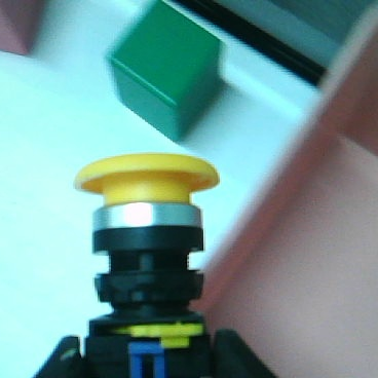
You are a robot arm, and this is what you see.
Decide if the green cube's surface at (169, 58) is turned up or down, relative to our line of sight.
Up.
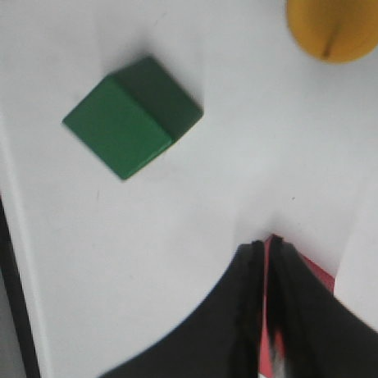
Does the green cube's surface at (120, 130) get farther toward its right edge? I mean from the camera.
No.
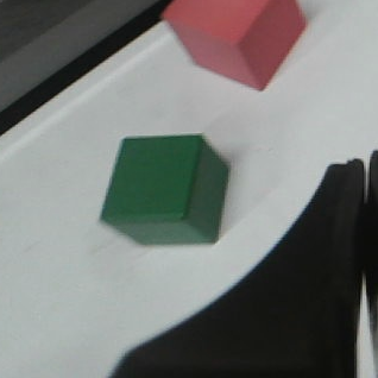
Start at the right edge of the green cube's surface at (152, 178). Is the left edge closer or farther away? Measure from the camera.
Farther away.
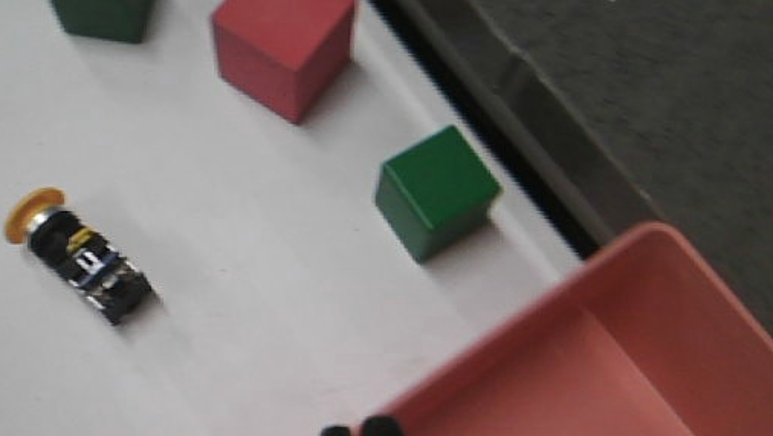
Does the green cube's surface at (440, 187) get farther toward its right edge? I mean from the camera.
Yes.
